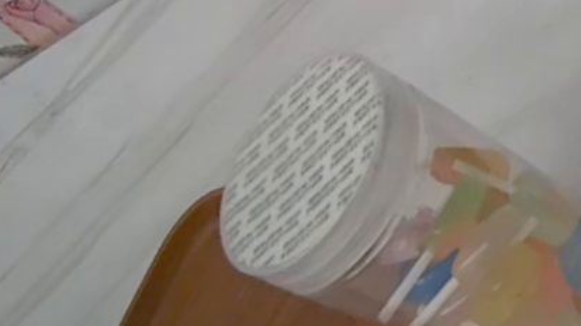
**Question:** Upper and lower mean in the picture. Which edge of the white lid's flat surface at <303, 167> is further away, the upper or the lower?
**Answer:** The upper edge.

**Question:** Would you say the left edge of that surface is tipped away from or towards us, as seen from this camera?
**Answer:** Away.

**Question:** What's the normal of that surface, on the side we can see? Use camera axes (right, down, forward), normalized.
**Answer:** [-0.75, -0.39, -0.54]

